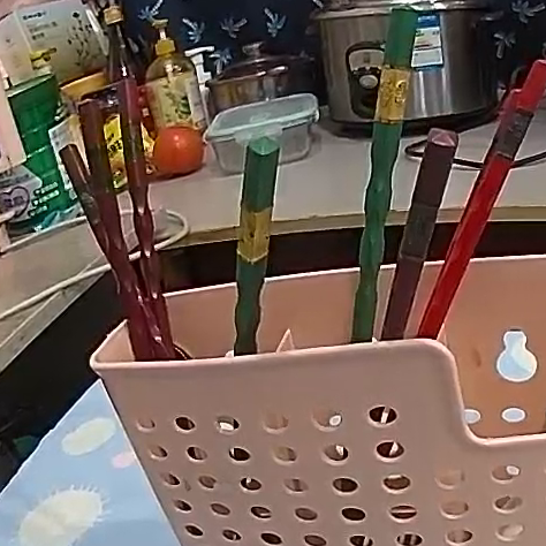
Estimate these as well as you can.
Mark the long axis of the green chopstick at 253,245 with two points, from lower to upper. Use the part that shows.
245,355 and 264,136
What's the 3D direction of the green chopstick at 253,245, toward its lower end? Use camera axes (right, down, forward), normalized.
[-0.07, 0.72, 0.69]
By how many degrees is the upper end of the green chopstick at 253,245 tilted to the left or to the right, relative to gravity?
15 deg right
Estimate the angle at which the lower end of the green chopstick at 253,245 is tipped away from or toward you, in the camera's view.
43 deg away
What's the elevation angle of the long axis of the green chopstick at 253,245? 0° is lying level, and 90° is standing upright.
61 deg
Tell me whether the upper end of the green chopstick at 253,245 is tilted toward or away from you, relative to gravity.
toward
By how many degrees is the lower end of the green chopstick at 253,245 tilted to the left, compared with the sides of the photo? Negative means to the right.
5
